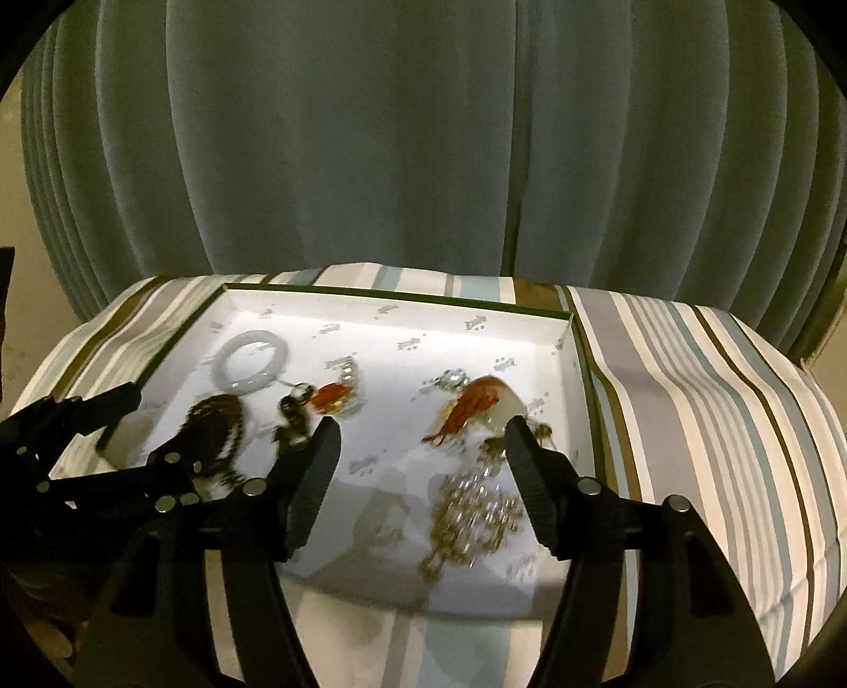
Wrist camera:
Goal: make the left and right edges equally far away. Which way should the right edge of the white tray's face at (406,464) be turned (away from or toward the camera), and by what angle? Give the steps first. Normal (right, down, forward): (-0.01, -0.74, -0.67)
Result: turn it 4 deg away from the camera
